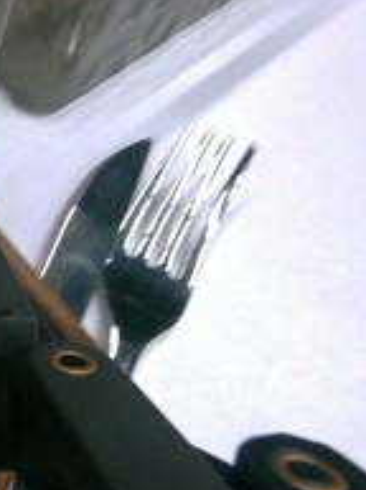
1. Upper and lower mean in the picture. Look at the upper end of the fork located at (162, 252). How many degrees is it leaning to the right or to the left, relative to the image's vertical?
23° to the right.
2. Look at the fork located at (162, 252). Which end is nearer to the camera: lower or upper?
The lower end.
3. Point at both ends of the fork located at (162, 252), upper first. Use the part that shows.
(213, 130) and (114, 367)
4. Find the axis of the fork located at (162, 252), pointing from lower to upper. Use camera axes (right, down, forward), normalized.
(0.24, -0.69, 0.68)
